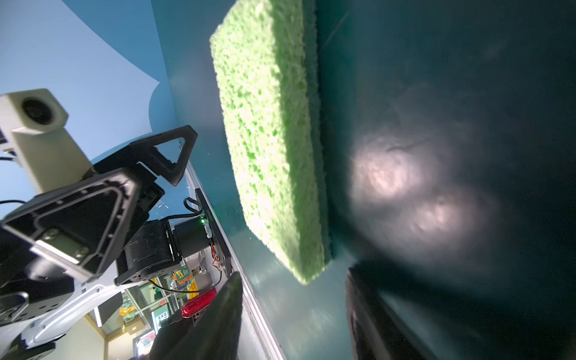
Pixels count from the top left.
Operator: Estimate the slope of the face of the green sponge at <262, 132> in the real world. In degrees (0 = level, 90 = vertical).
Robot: 3°
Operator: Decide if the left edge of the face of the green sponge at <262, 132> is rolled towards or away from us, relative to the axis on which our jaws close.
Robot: away
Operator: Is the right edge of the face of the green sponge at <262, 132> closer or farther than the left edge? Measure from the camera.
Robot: closer
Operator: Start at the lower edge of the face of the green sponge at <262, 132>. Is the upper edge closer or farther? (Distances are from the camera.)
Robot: closer
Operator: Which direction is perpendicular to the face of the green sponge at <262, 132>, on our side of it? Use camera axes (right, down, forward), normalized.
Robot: [-0.79, 0.28, -0.55]
